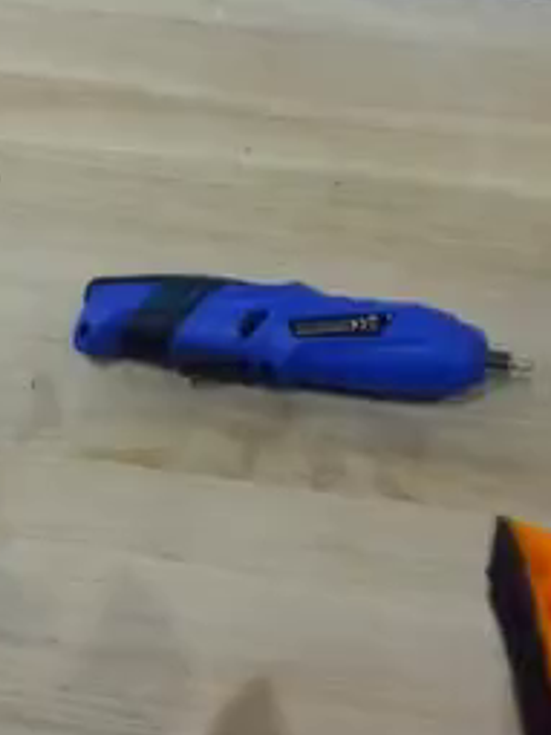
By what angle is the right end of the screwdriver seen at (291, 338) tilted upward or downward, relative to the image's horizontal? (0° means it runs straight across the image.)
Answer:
downward by 8°
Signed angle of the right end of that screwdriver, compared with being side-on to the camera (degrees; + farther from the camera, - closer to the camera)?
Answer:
-5
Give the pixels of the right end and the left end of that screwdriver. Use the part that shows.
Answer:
(512, 370) and (74, 306)
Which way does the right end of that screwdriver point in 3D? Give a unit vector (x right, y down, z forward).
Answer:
[0.98, 0.15, -0.10]
